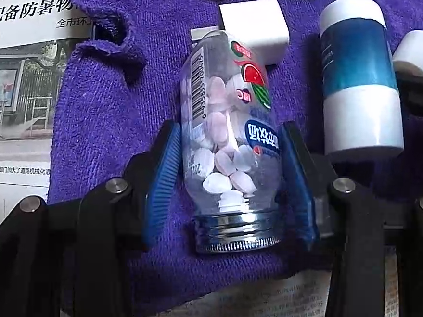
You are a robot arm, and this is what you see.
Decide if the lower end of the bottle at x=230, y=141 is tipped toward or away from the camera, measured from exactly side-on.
toward the camera
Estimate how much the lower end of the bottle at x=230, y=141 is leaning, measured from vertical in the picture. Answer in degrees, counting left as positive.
-6
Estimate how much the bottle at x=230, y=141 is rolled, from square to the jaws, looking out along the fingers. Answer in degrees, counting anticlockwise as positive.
7
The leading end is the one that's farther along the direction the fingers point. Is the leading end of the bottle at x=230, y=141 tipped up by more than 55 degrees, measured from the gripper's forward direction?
no
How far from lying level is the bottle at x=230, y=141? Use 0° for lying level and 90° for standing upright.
2 degrees
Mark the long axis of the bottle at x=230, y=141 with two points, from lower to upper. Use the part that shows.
x=241, y=251 and x=219, y=30
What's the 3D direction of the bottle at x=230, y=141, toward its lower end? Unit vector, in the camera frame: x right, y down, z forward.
x=0.07, y=0.99, z=-0.15
